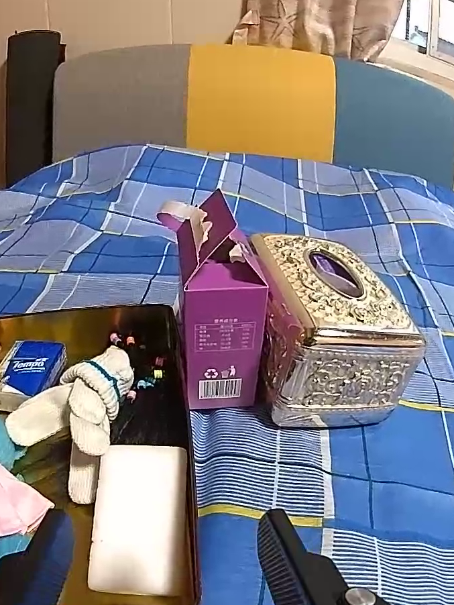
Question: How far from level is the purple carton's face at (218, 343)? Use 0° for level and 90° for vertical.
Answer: 90°

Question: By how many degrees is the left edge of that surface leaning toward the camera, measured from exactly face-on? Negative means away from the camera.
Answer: 11

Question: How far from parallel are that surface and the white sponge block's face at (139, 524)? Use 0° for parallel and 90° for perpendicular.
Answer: 77°

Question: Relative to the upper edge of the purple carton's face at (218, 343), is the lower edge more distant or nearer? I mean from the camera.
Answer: more distant

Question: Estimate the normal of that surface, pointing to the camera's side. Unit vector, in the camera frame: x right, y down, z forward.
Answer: x=0.17, y=0.51, z=-0.84

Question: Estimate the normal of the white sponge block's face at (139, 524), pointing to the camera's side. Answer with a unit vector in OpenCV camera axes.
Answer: x=0.06, y=-0.72, z=-0.70

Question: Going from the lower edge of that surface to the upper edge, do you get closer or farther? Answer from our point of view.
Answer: farther

